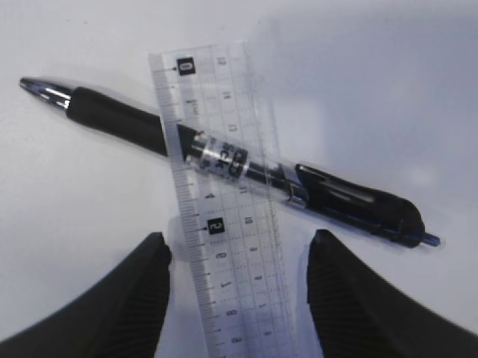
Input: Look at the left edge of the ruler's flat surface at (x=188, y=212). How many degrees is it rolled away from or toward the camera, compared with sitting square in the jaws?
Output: 8 deg toward
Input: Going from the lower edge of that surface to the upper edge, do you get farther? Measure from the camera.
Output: No
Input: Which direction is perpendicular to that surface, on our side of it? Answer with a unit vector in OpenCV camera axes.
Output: (0.16, 0.11, -0.98)
